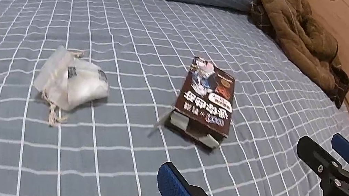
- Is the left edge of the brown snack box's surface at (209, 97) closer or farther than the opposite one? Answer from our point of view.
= closer
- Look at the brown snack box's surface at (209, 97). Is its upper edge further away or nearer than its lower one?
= further away
